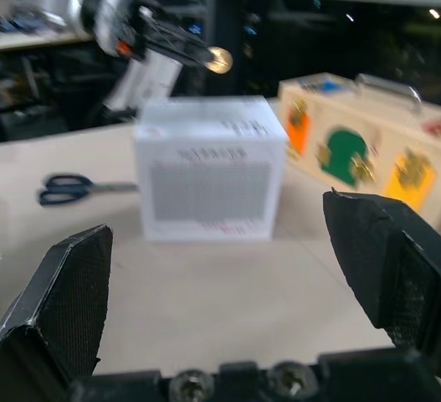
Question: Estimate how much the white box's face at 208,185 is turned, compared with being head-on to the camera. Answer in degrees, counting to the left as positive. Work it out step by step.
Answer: Normal (right, down, forward): [0.04, 0.51, -0.86]
Result: -1

